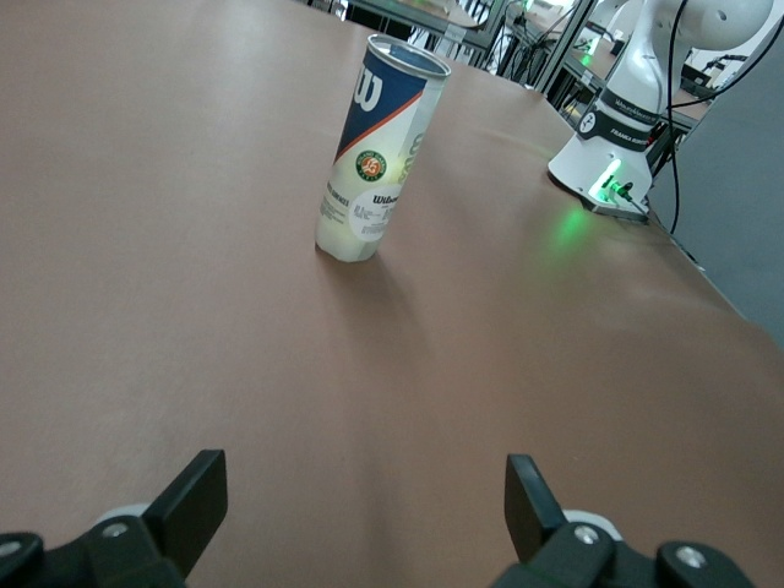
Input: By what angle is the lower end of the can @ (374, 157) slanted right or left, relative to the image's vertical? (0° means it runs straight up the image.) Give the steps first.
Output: Ends: lower (337, 258); upper (415, 46)
Result: 20 deg left
